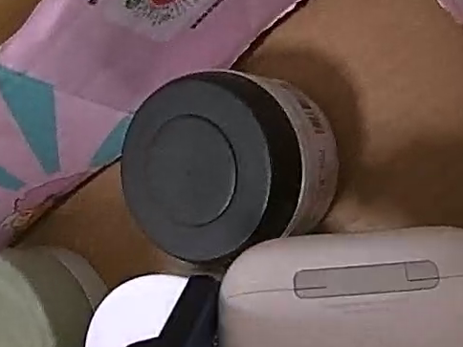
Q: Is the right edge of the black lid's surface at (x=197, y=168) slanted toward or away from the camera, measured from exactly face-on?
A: toward
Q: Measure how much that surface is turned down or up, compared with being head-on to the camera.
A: down by 1°
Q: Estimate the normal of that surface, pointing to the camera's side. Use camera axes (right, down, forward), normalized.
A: (-0.43, 0.03, -0.90)
